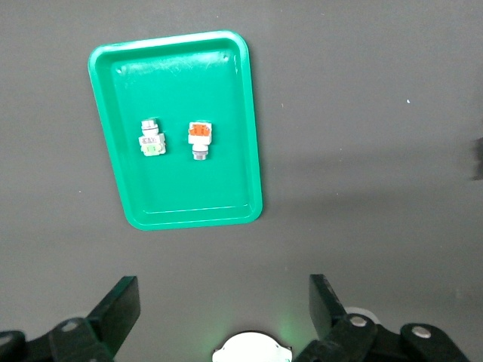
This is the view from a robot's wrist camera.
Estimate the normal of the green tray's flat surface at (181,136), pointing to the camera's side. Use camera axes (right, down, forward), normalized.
x=-0.05, y=0.32, z=-0.95
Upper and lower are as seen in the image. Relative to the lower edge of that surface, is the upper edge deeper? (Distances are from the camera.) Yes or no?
no
